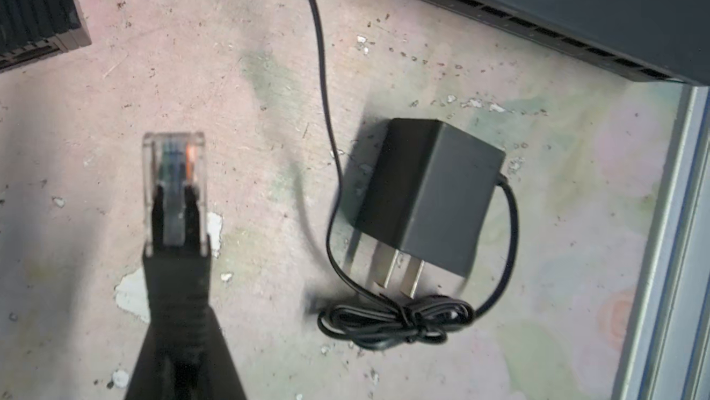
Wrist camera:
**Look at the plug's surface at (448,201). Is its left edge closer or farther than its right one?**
closer

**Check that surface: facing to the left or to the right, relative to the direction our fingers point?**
right

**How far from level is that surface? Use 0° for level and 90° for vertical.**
0°

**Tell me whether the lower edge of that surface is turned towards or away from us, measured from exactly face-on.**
away

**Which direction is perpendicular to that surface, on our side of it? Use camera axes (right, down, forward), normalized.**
(0.58, 0.21, -0.79)

